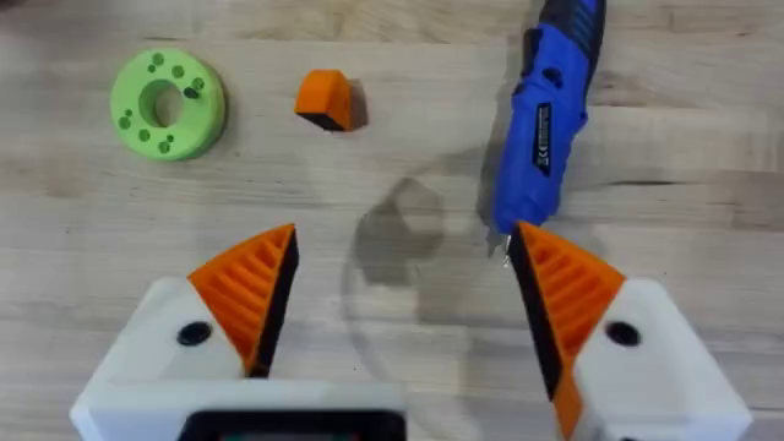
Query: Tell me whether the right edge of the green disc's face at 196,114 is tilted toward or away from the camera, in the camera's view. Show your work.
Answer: Normal (right, down, forward): (-0.10, 0.06, -0.99)
Result: Toward the camera.
